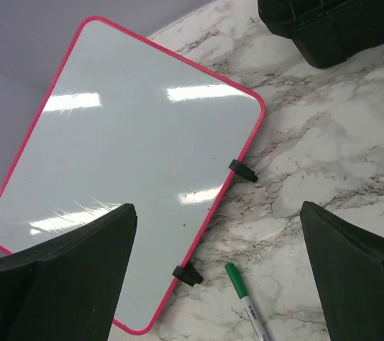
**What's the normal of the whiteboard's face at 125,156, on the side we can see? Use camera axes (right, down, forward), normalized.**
[-0.25, -0.01, -0.97]

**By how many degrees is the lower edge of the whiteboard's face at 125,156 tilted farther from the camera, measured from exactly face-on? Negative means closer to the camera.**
-3

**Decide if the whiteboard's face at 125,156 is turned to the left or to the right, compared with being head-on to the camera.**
to the left

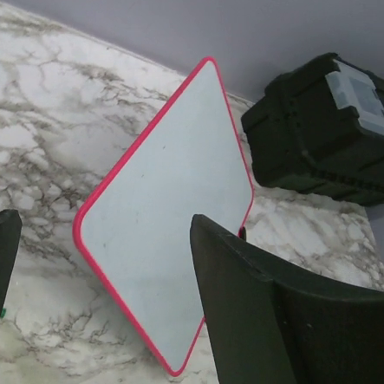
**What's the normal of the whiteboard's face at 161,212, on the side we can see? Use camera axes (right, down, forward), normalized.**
[0.88, 0.03, -0.48]

